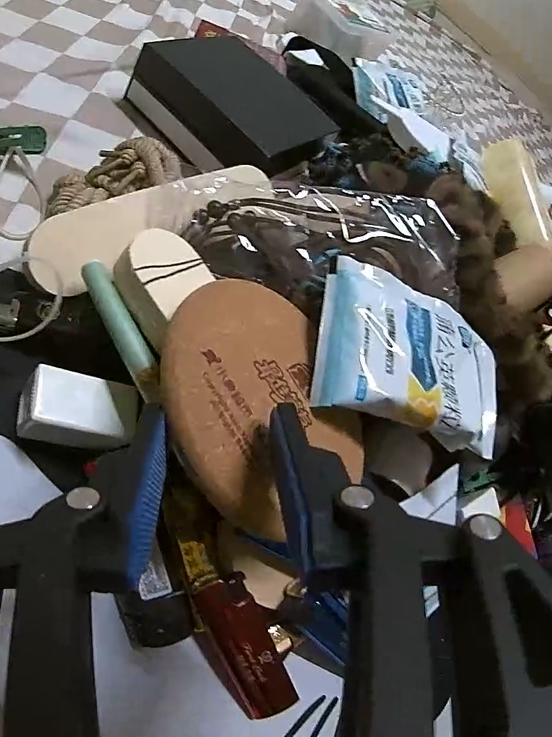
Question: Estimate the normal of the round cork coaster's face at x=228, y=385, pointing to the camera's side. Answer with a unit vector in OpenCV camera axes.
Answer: [0.58, -0.41, -0.70]

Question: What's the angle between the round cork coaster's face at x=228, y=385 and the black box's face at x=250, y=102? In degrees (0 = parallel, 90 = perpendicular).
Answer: 9 degrees.

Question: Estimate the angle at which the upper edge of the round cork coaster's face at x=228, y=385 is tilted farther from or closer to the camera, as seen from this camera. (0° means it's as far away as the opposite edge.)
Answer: Farther by 26 degrees.

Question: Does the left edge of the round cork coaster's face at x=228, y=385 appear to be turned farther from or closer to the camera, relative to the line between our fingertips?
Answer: Closer.

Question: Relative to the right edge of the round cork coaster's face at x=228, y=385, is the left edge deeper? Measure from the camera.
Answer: No.

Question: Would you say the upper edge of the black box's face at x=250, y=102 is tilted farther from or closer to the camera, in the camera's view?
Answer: Farther.

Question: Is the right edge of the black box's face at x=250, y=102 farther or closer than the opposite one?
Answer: Farther.

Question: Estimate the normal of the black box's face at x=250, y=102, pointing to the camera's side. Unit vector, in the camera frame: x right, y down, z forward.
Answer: [0.51, -0.31, -0.80]

